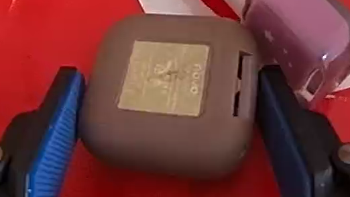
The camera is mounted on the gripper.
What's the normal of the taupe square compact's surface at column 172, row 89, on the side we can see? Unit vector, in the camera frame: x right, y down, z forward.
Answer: (-0.12, -0.37, -0.92)
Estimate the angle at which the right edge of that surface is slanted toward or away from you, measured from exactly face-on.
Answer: 8° toward me.
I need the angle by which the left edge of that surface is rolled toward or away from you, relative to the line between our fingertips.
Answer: 8° away from me.
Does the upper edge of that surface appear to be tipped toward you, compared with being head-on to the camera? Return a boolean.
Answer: False
